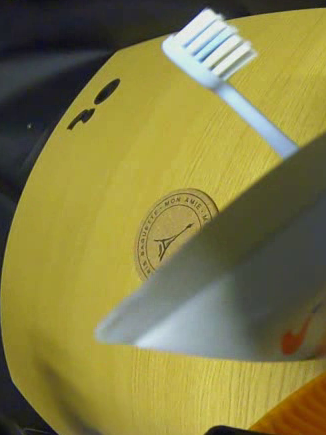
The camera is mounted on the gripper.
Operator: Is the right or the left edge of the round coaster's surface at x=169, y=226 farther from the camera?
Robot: the left edge
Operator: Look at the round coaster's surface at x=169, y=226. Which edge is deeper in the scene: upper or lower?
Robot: the upper edge
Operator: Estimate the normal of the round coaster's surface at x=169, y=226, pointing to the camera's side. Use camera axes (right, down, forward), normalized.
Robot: [-0.67, -0.31, -0.68]
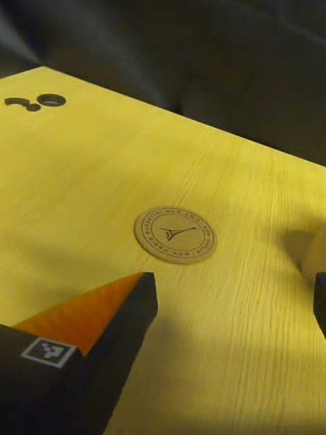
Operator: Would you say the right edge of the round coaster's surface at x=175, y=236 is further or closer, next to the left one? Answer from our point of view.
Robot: further
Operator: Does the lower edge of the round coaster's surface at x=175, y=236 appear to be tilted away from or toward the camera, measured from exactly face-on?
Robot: toward the camera
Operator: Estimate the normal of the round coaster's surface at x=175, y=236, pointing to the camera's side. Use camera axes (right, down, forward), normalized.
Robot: [0.21, -0.68, -0.71]
